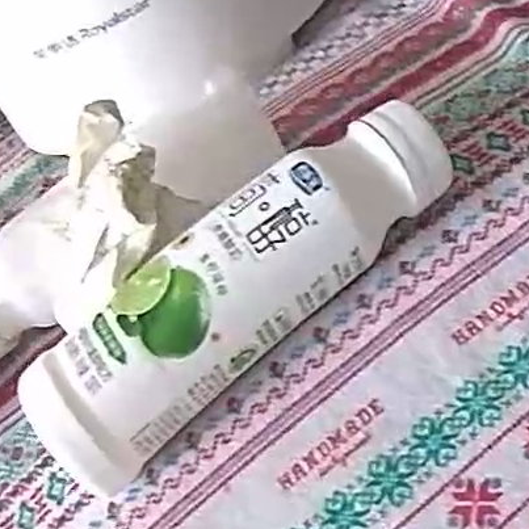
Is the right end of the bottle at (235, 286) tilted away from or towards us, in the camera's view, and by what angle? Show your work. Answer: Ends: right (434, 131); left (54, 458)
Axis, left to right (right, down, forward): x=0.78, y=-0.61, z=0.13
Result: 5° away
